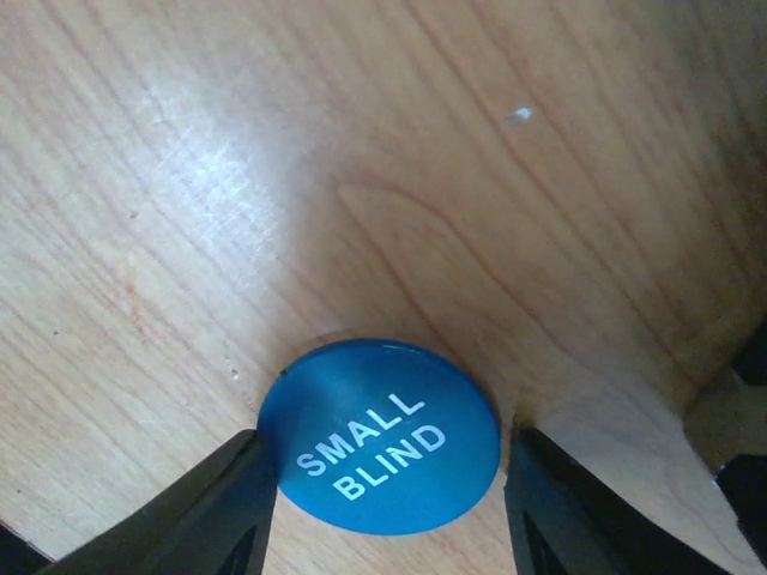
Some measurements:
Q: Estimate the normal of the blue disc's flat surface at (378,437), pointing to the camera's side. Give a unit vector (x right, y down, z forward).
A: [-0.08, 0.38, -0.92]
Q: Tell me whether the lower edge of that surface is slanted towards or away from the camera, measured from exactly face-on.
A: away
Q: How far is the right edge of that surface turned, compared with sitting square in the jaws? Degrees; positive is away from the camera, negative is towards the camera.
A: -3
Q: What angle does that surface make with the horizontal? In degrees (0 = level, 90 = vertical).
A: 2 degrees
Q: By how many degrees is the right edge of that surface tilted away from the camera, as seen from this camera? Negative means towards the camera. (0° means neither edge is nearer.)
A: -6
